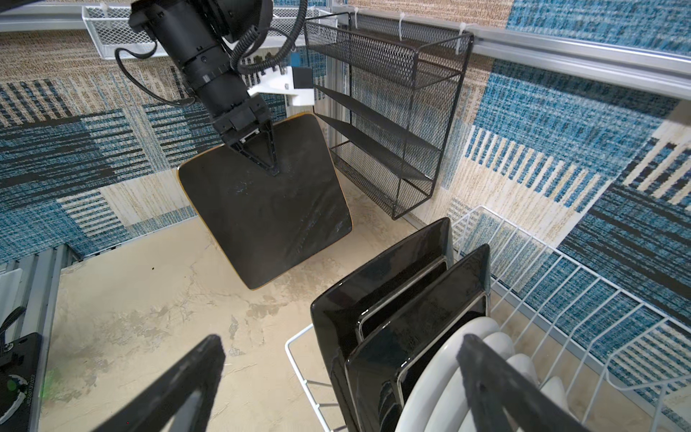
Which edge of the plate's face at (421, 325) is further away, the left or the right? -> right
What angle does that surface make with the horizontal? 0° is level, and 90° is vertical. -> 50 degrees
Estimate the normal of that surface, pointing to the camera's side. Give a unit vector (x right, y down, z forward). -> (0.46, -0.05, -0.89)
